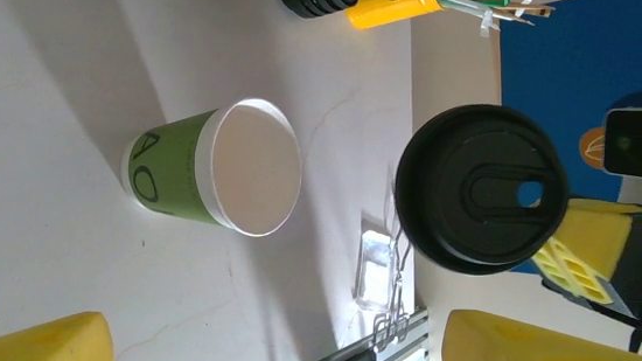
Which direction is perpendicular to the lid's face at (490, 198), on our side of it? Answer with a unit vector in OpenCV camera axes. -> [0.22, -0.02, -0.98]
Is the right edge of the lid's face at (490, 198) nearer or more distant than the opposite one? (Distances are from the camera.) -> more distant
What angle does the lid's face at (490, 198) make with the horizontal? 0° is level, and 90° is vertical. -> 44°
